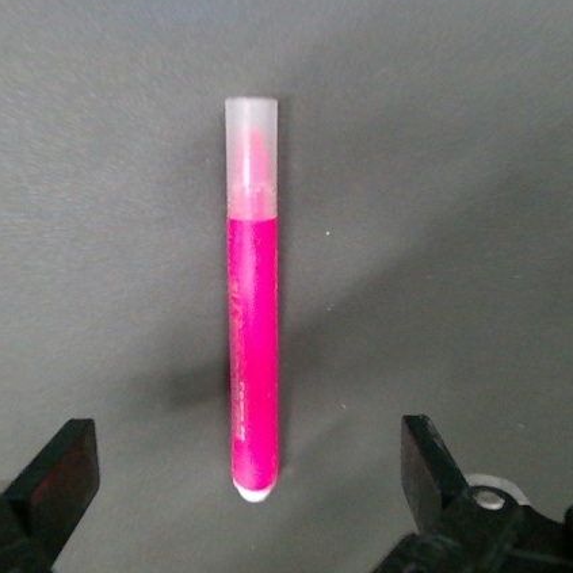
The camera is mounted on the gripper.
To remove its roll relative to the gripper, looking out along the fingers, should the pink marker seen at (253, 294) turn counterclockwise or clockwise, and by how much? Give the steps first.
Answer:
Ends: lower (258, 501); upper (248, 98)
Axis, upper to lower (right, down, forward): [0.01, 0.98, 0.22]
Fingers: [0.00, -0.15, 0.99]
Result: 0 deg
